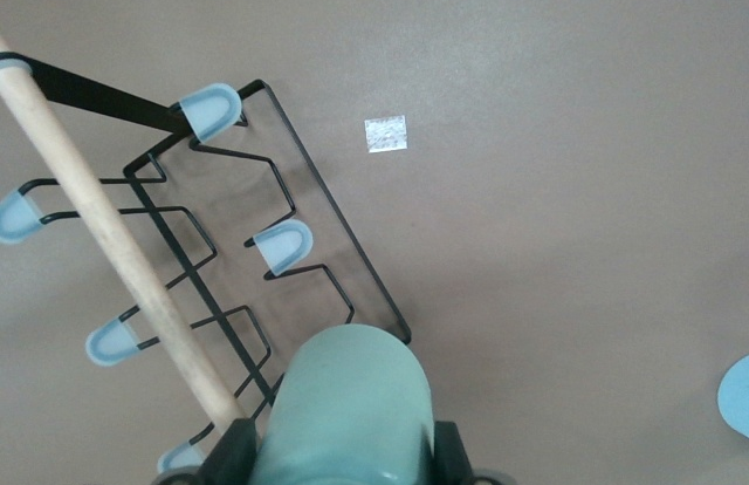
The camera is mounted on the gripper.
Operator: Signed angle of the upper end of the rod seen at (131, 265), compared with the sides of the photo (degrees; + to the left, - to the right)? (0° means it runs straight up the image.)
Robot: 33
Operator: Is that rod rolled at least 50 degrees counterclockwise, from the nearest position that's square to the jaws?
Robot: no
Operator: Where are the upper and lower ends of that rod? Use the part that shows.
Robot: (0, 64) and (233, 424)
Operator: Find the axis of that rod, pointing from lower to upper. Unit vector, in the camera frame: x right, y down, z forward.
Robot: (-0.50, -0.86, -0.04)
